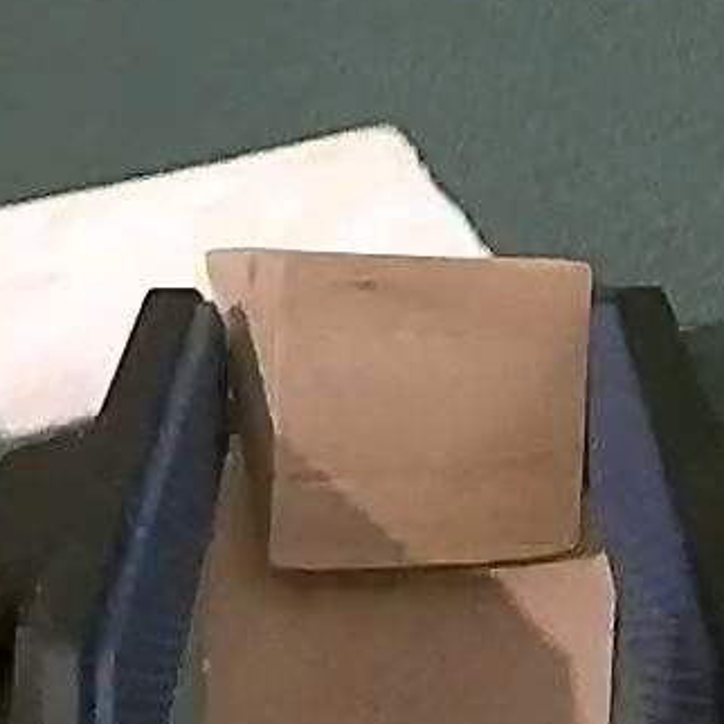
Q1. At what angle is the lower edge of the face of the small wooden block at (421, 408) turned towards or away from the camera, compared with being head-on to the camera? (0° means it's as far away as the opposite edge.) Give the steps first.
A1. Normal (right, down, forward): [0.14, 0.05, -0.99]
Result: Away by 5°.

